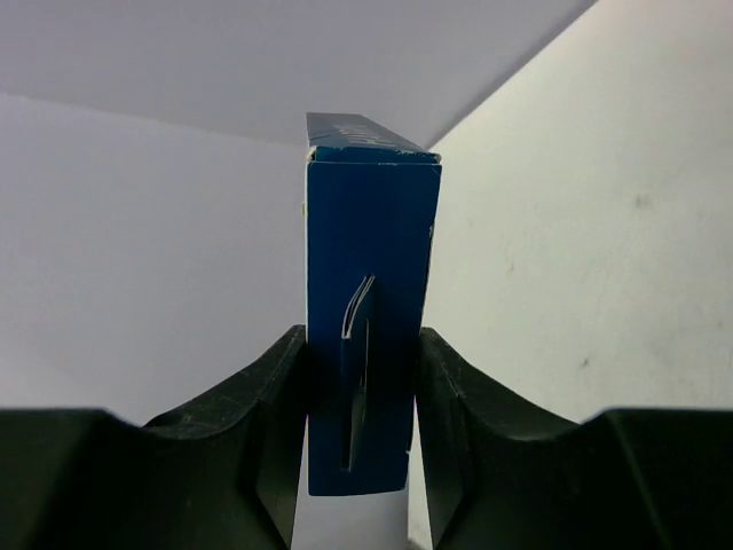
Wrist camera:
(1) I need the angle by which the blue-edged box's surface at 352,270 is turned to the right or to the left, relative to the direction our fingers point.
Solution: 6° right
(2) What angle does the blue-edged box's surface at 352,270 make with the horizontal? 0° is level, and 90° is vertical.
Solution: 79°
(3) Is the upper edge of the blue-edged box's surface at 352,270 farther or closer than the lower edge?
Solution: closer
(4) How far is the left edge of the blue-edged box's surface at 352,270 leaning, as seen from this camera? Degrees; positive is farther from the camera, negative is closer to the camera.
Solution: -4
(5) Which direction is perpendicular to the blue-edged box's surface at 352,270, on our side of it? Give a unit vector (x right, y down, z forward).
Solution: x=0.10, y=0.37, z=-0.92
